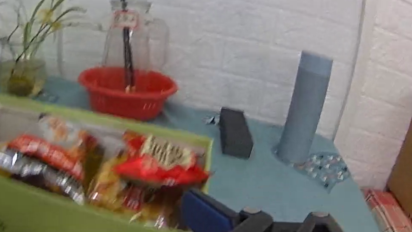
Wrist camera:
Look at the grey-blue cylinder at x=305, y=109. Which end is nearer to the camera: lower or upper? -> The upper end
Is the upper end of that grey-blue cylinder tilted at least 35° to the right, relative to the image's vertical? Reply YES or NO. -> NO
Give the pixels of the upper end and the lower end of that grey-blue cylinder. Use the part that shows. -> x=316, y=54 and x=290, y=163
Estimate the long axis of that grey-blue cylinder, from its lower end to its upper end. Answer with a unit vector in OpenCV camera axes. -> x=0.16, y=-0.93, z=-0.33
